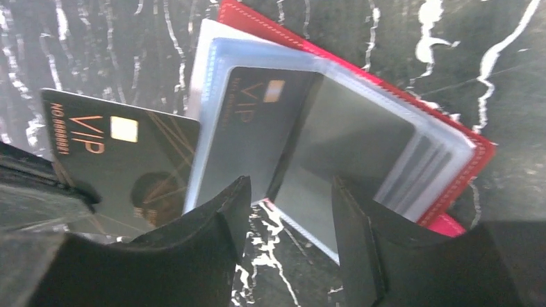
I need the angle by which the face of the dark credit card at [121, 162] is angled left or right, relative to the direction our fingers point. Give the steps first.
Normal (right, down, forward): (0.07, 0.67, -0.74)
Fingers: (0.03, -0.79, 0.62)
Result: 6 degrees right.
